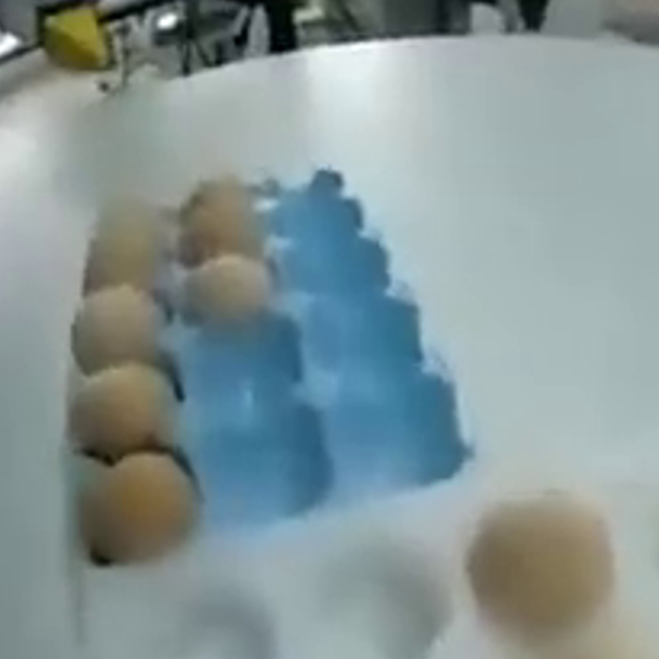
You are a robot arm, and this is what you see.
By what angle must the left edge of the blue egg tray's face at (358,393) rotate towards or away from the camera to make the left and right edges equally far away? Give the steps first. Normal (right, down, forward): x=-0.07, y=-0.77, z=-0.64
Result: Turn it 3° towards the camera.
